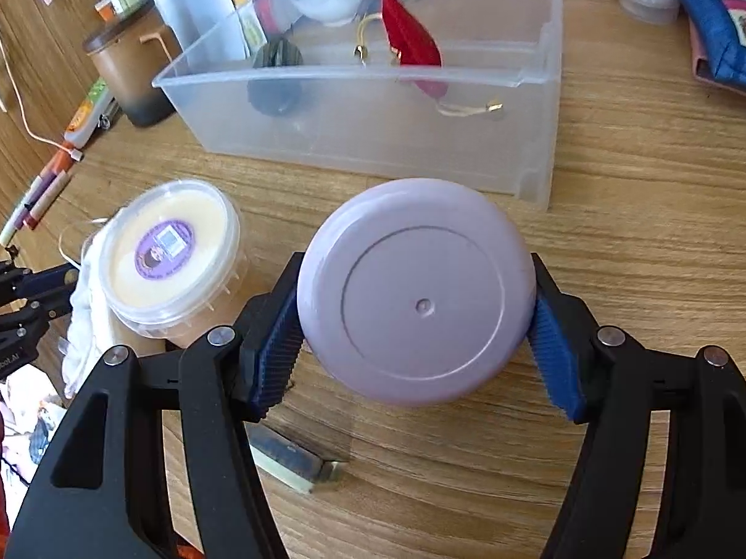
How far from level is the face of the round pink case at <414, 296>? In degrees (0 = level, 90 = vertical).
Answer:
38 deg.
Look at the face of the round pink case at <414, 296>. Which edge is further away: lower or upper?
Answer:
The lower edge.
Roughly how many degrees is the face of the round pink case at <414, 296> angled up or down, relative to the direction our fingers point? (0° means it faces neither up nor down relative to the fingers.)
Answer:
Up by 24 deg.
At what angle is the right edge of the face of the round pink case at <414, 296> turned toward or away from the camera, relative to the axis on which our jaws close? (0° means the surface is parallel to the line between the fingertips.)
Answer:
Away from the camera by 5 deg.
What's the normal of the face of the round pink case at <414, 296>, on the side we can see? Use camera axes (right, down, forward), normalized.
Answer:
x=-0.01, y=0.13, z=-0.99
